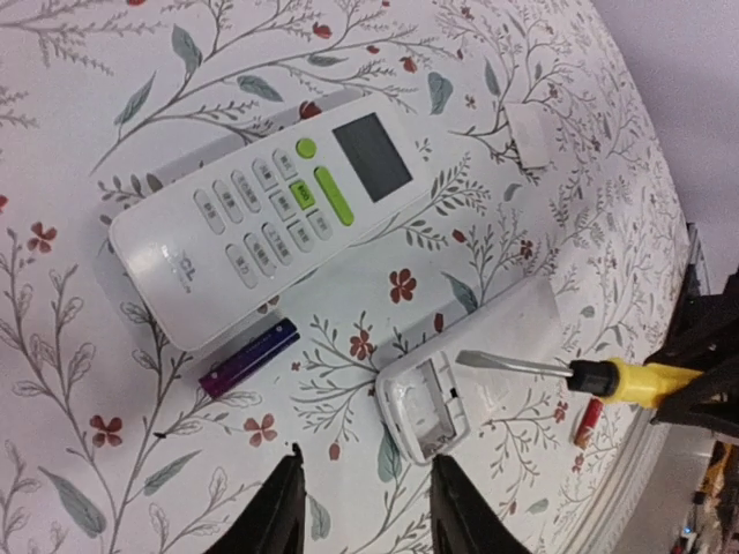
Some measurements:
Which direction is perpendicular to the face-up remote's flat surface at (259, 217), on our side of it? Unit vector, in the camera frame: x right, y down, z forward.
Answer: (0.52, -0.08, -0.85)
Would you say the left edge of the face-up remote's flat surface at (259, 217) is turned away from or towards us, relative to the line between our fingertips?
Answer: towards
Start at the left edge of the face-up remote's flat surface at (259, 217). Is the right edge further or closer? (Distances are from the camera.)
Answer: further
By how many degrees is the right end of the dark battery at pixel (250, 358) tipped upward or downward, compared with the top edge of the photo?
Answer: 37 degrees up
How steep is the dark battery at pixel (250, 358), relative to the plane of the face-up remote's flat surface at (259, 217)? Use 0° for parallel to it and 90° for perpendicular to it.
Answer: 3 degrees
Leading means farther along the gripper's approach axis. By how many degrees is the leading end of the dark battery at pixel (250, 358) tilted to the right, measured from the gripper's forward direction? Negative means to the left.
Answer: 44
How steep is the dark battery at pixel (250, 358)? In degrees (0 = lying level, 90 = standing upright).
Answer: 3 degrees
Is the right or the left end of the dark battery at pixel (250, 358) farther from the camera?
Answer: right
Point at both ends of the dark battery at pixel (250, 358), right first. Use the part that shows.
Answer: (294, 325) and (205, 393)
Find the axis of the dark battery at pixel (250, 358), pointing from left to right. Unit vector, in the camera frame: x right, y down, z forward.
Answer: (0.68, -0.53, 0.52)
